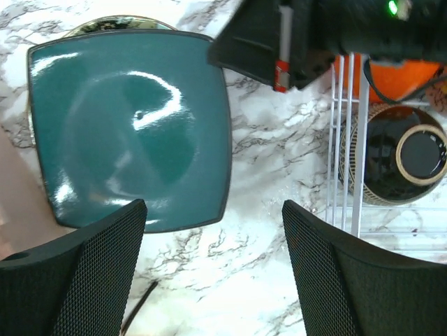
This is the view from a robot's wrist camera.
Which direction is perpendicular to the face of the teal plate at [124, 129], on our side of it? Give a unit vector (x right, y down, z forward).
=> x=0.11, y=0.11, z=-0.99
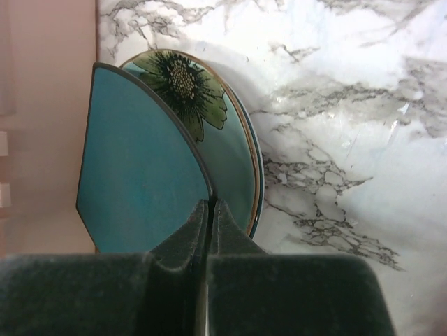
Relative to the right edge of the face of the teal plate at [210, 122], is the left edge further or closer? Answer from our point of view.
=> Further
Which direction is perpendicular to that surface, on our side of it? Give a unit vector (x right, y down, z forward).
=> x=-0.58, y=0.08, z=-0.81
